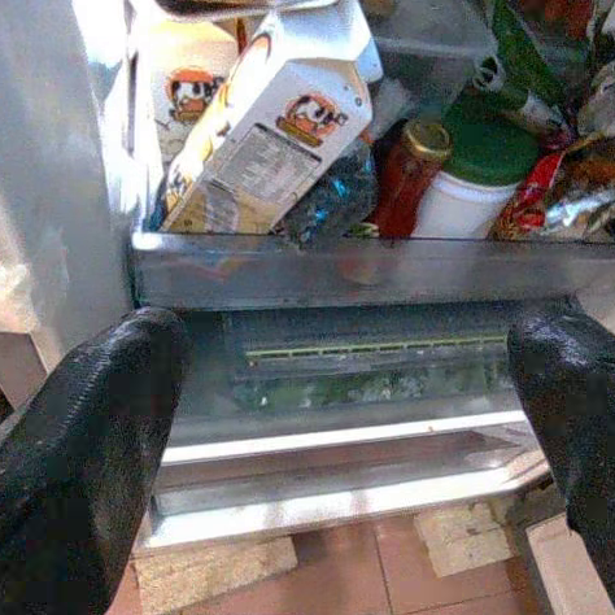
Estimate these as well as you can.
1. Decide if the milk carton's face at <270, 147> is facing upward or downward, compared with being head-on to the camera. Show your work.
Normal (right, down, forward): x=0.09, y=0.80, z=-0.59
Result: Downward.
